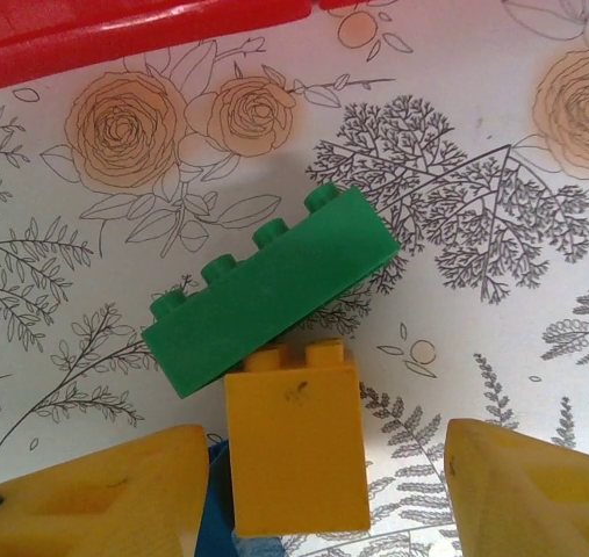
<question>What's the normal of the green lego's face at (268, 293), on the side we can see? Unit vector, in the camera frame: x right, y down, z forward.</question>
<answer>[-0.10, -0.04, -0.99]</answer>
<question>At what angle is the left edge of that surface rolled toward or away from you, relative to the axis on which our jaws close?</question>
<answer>Away by 2 deg.</answer>
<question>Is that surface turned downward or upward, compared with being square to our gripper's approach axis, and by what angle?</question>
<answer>Up by 28 deg.</answer>
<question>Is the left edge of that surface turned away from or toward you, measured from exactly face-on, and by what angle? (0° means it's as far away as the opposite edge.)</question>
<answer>Away by 9 deg.</answer>
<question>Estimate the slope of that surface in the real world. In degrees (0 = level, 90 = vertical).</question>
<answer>1 deg.</answer>
